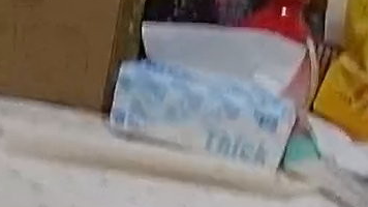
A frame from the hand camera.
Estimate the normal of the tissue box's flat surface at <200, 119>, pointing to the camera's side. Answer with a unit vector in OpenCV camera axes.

(-0.18, -0.03, -0.98)

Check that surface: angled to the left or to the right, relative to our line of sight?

left

